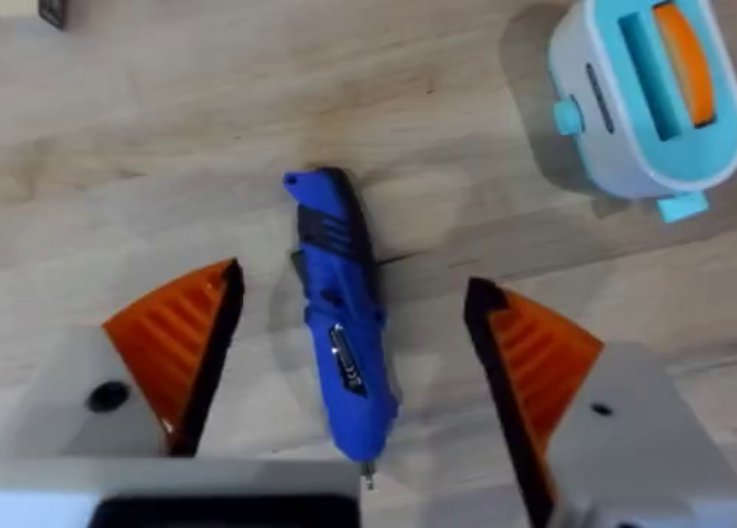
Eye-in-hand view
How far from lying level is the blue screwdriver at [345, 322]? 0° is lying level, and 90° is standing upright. 3°
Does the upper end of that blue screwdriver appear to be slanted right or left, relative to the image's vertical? Left
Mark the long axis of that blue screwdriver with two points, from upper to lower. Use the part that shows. [320, 167] and [371, 487]
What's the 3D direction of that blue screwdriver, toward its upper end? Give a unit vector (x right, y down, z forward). (-0.16, -0.99, 0.03)
